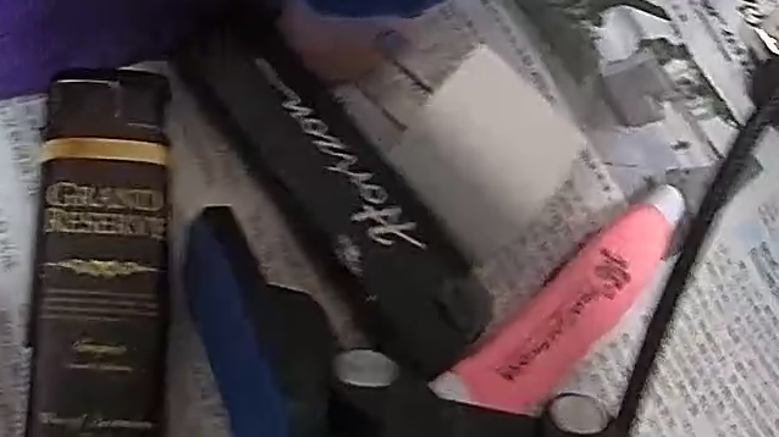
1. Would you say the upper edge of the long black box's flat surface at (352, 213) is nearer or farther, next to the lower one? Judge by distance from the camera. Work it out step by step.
Normal (right, down, forward): [0.29, -0.37, -0.88]
Result: Farther.
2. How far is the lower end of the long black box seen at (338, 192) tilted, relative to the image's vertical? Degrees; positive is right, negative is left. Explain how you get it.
Ends: lower (458, 361); upper (210, 26)
Result: 36
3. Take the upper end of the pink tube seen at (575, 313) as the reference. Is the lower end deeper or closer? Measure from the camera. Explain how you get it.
Ends: lower (457, 421); upper (681, 192)
Axis, upper to lower (right, down, forward): [-0.71, 0.45, -0.54]
Result: Closer.
